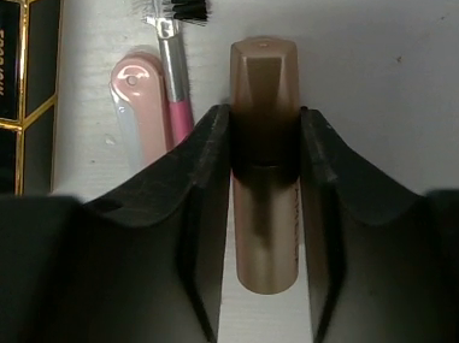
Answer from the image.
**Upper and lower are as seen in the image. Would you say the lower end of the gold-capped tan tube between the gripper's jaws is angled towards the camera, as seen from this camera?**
Nope.

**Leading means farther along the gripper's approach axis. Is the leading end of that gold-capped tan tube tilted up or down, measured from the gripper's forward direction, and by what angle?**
Up by 55 degrees.

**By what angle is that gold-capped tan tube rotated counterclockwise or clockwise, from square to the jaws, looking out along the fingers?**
Counterclockwise by 1 degree.

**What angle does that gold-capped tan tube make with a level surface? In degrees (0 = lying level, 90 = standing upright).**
3 degrees.

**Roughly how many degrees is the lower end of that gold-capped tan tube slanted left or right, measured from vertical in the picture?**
Right by 1 degree.

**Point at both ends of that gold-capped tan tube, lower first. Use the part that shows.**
column 267, row 294 and column 261, row 37

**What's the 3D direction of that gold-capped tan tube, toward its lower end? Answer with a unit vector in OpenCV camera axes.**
(0.05, 0.88, 0.47)

